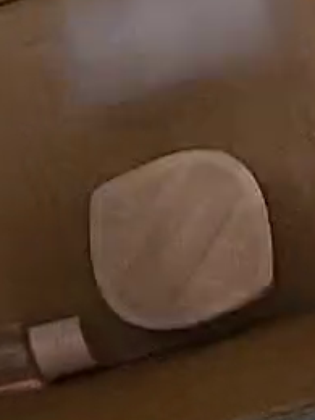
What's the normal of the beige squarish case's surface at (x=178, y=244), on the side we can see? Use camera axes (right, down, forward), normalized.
x=-0.13, y=0.00, z=-0.99

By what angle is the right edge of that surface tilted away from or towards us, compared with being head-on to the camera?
6 degrees towards us.

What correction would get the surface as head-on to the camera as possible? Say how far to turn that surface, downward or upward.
Turn it 2 degrees upward.

